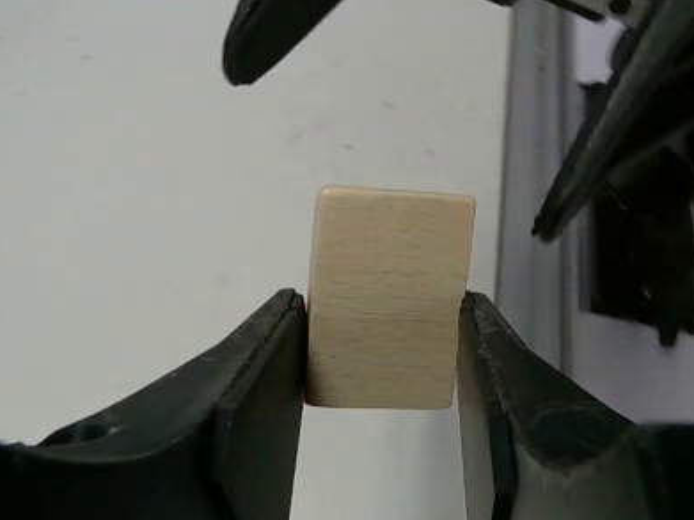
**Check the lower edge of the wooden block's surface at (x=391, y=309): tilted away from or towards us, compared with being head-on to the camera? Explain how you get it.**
Normal (right, down, forward): x=0.02, y=0.25, z=-0.97
Result: Away from us.

